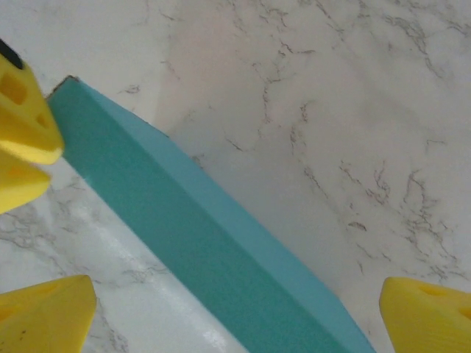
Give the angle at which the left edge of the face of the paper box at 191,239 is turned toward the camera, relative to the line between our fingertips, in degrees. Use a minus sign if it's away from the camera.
-3
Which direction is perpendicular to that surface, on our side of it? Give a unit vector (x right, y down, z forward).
(-0.07, -0.02, -1.00)
